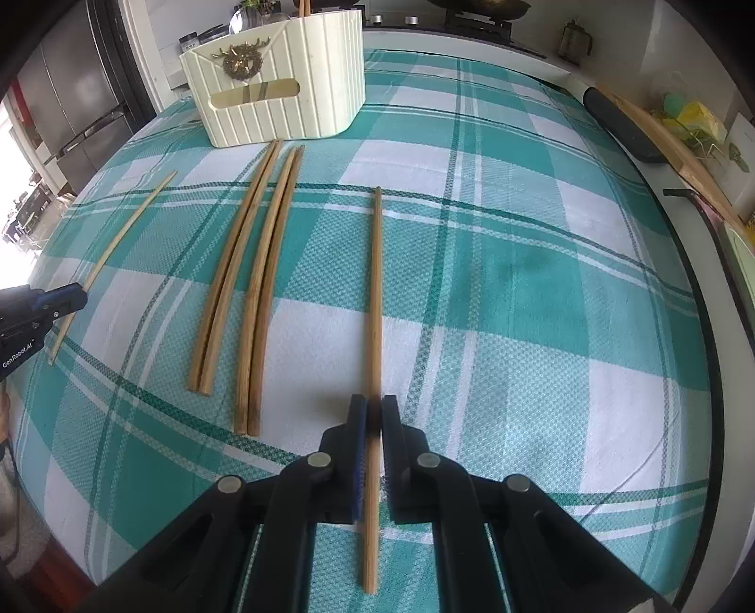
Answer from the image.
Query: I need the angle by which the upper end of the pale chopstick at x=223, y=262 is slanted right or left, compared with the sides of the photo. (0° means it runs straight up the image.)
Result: 18 deg right
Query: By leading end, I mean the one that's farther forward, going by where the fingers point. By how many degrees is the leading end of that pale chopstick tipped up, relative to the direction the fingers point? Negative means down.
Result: 50
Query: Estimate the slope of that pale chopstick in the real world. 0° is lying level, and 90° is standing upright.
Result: 0 deg
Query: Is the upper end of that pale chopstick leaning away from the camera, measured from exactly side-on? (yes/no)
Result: Yes
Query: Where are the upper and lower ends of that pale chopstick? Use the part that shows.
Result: x=275, y=140 and x=193, y=391
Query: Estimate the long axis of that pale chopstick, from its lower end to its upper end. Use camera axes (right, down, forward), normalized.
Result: [-0.01, -0.87, 0.49]
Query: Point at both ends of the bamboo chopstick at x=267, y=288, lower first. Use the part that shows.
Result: x=252, y=435 and x=302, y=145
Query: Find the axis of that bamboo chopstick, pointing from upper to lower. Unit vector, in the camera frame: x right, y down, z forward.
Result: [0.04, 0.87, -0.48]
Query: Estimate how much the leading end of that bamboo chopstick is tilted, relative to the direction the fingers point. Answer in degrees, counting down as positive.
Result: -50
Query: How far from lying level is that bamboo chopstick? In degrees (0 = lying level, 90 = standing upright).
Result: 0 deg
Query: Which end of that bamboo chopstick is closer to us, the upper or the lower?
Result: Lower
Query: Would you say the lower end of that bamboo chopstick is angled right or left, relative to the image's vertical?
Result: Left
